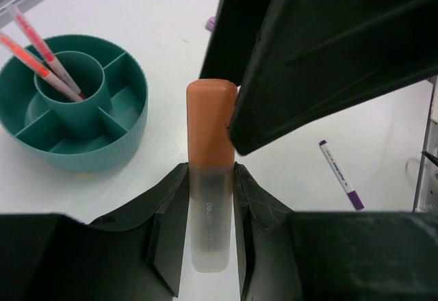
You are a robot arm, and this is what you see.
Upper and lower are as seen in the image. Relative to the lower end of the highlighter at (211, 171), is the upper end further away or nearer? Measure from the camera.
nearer
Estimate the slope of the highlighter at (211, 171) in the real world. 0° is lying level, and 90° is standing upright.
43 deg
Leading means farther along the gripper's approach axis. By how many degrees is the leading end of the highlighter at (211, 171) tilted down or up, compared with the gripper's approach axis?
61 deg up
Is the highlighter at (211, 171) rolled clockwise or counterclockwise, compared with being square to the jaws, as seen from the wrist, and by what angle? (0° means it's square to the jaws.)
1 deg clockwise
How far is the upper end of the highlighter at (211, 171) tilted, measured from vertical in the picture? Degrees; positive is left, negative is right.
0
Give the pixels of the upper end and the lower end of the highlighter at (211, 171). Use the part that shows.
(211, 79) and (212, 271)
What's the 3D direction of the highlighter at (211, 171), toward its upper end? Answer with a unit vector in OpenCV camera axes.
[0.01, -0.91, -0.40]
